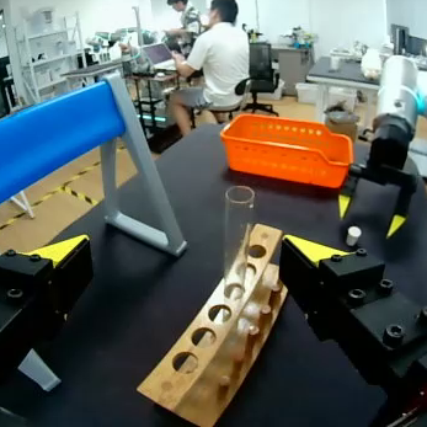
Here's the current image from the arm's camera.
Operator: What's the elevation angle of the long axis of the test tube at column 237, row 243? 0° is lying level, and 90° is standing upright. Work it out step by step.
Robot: Ends: lower column 232, row 300; upper column 241, row 186
Axis, upper to lower (right, down, forward): [0.02, 0.75, 0.66]
Up: [-0.03, -0.76, -0.65]
Result: 89°
